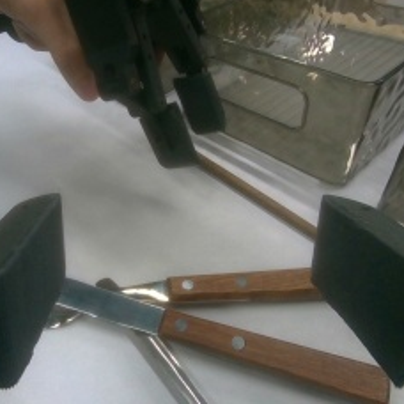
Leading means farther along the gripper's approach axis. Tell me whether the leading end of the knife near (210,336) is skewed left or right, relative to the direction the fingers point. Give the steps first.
Ends: left (61,290); right (388,389)
Axis, right to left (right, down, forward): x=-0.96, y=-0.18, z=0.20
Fingers: x=-0.12, y=-0.33, z=0.93
Result: Left

